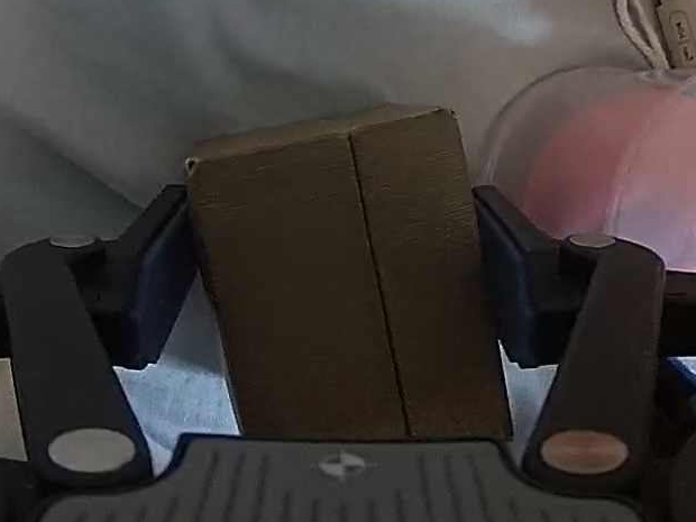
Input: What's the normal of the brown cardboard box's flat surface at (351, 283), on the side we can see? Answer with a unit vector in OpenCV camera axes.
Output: (0.09, 0.17, -0.98)
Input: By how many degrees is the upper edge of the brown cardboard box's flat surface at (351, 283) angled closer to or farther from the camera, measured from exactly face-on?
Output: 11° closer to the camera
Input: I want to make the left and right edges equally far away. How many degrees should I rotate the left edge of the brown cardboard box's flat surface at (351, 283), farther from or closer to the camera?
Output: turn it 5° farther from the camera
